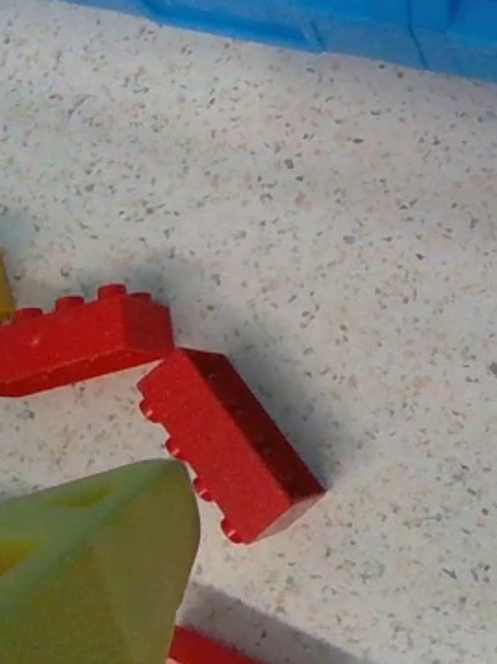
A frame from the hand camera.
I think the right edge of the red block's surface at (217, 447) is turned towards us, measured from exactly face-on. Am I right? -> Yes
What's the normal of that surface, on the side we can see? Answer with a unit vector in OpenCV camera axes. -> x=-0.42, y=-0.10, z=-0.90
